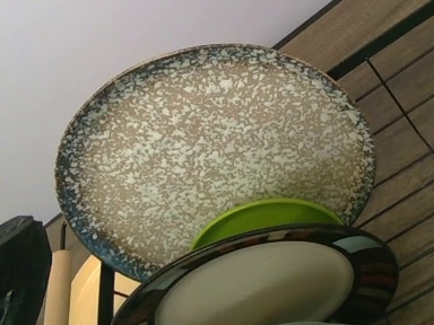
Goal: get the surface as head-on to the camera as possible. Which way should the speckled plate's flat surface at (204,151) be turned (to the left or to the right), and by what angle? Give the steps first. Normal (right, down, forward): [0.09, 0.64, -0.76]
Result: turn it to the left by 5 degrees
